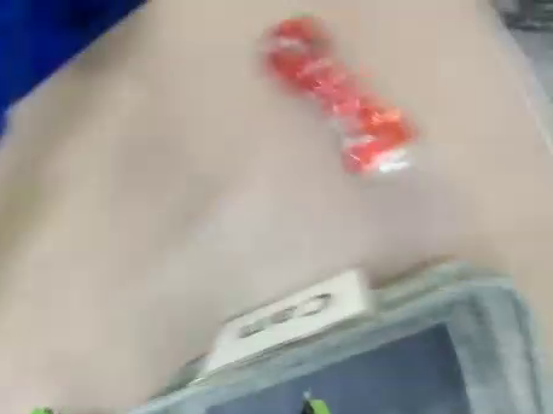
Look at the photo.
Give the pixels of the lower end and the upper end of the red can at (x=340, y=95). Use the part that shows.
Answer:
(x=400, y=170) and (x=274, y=26)
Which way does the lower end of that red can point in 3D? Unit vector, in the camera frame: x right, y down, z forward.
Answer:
x=0.53, y=0.79, z=-0.30
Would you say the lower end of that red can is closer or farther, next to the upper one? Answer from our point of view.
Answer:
Closer.
